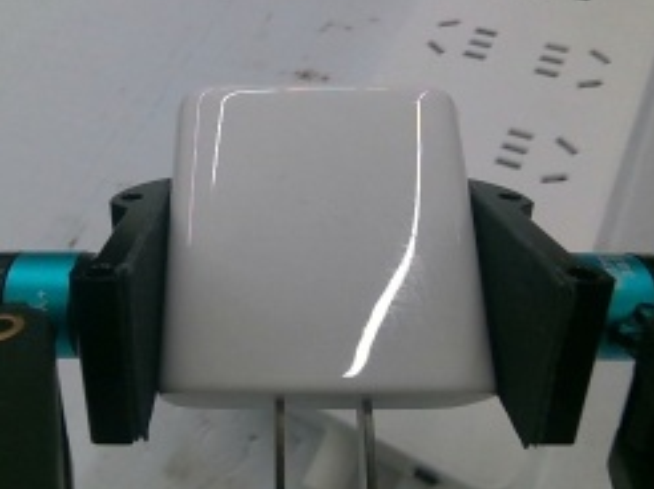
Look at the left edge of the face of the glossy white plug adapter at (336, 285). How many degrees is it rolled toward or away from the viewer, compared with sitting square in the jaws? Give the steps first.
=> Normal (right, down, forward): (0.07, -0.22, -0.97)
Line between the fingertips: (0.99, 0.00, 0.11)
Result: away from the viewer by 2°
